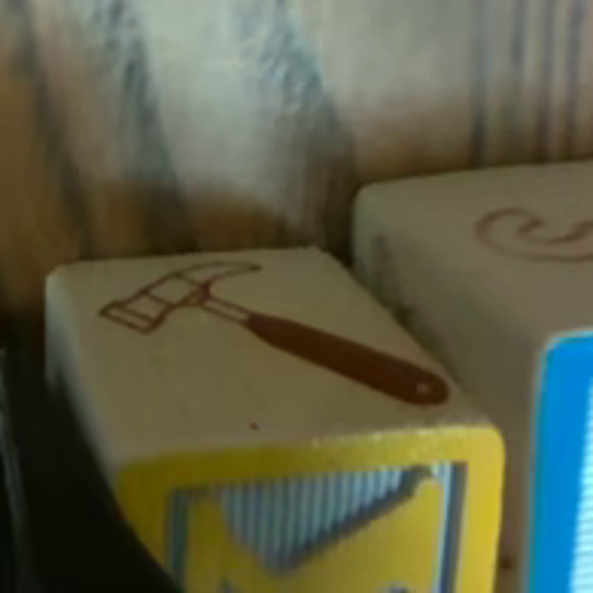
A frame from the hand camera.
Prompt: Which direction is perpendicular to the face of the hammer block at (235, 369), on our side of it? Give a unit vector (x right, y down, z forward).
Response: x=0.07, y=-0.87, z=-0.49

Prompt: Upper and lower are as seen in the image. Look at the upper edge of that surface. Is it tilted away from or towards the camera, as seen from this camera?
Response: Away from the camera

